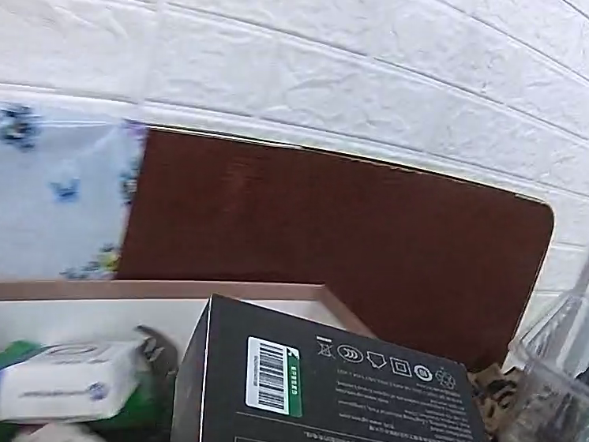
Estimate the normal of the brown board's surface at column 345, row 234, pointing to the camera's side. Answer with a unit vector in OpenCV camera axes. [0.46, 0.31, -0.83]
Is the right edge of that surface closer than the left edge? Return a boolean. False
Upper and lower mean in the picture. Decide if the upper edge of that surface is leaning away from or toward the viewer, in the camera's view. Toward.
